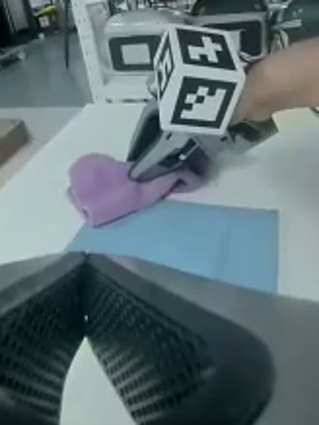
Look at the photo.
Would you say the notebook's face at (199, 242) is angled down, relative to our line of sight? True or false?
false
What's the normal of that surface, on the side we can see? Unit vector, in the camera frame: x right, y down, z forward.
[-0.05, -0.71, -0.70]
